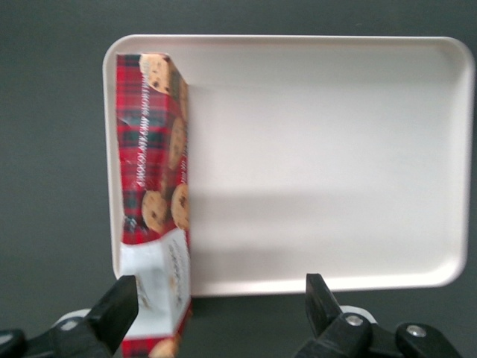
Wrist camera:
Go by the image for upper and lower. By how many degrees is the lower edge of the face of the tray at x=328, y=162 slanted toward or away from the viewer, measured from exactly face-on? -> Away by 1 degree.
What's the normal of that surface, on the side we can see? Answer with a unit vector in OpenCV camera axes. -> [0.03, 0.07, -1.00]
